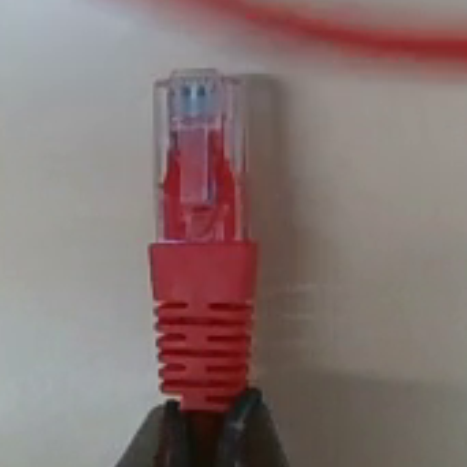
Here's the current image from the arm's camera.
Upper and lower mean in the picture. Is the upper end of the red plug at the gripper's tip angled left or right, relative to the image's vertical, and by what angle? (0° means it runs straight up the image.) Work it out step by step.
Ends: upper (198, 72); lower (208, 411)
Result: 2° left.
